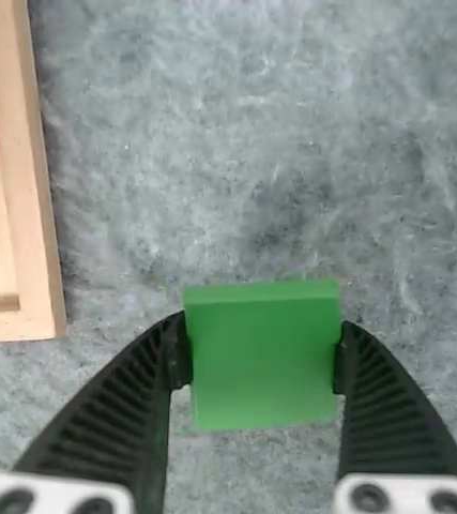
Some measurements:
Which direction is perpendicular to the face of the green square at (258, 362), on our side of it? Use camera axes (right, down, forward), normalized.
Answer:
[0.00, 0.34, -0.94]
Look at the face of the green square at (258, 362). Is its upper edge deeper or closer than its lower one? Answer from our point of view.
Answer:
closer
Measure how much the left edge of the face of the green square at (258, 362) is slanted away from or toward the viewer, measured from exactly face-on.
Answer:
toward by 4°
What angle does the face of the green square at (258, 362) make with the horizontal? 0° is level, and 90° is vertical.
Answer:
10°
